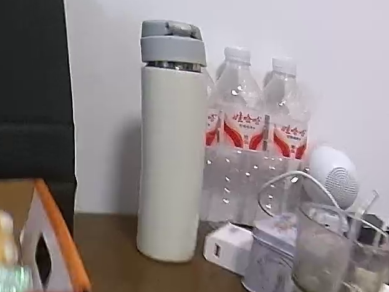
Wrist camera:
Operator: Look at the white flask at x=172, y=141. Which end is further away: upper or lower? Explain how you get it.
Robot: Ends: upper x=172, y=21; lower x=160, y=261
Axis, lower to upper (right, down, forward): [0.12, -0.98, -0.14]
Result: the lower end
